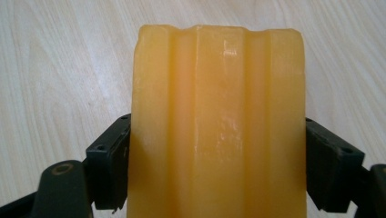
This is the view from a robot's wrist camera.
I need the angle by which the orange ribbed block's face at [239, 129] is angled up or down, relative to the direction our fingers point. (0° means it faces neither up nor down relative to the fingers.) 20 degrees up
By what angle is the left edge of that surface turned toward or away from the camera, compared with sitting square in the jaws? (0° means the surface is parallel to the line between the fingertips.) 3 degrees toward the camera
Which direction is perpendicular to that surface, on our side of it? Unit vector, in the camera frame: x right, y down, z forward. x=0.07, y=-0.03, z=-1.00
